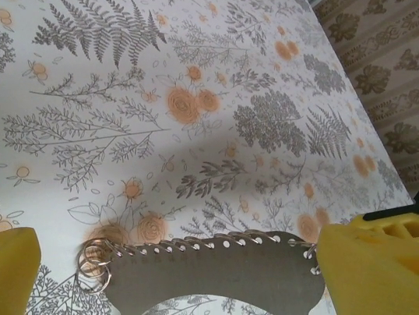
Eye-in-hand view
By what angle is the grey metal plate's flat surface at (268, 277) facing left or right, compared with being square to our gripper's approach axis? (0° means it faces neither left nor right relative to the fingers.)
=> 19° left
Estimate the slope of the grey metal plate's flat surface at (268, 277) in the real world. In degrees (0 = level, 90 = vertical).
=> 66°
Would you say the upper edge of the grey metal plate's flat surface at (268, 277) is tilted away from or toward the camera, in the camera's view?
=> Toward the camera
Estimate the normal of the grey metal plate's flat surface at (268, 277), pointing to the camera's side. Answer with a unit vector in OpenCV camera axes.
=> [-0.21, 0.33, -0.92]
